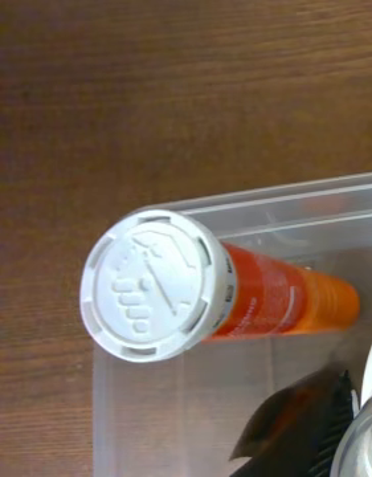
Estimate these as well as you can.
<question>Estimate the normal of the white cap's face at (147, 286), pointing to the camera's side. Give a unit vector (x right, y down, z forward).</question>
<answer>(-0.57, -0.20, -0.80)</answer>
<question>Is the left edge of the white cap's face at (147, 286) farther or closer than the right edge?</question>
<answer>farther</answer>
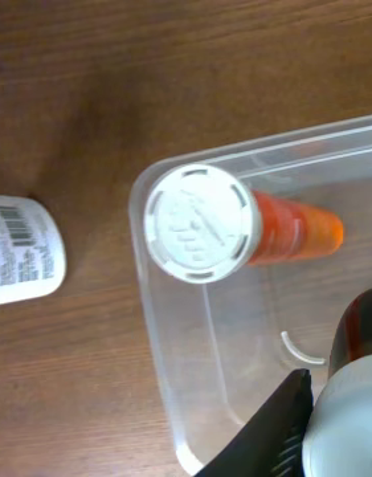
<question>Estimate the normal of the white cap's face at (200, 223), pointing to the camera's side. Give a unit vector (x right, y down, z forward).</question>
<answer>(-0.51, 0.00, -0.86)</answer>
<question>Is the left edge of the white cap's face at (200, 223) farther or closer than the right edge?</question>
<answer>farther</answer>
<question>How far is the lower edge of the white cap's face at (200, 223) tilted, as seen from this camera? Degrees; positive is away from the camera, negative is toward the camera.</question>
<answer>-2</answer>
